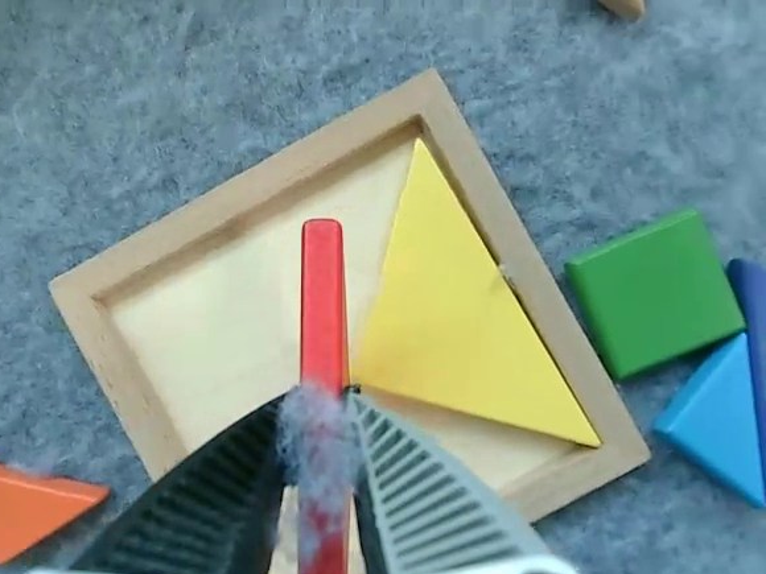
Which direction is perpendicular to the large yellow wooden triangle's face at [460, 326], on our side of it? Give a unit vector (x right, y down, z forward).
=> x=0.01, y=-0.05, z=-1.00
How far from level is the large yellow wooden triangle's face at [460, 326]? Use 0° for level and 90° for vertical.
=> 0 deg.
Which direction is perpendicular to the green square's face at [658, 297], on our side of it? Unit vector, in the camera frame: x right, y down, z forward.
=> x=-0.01, y=-0.04, z=-1.00
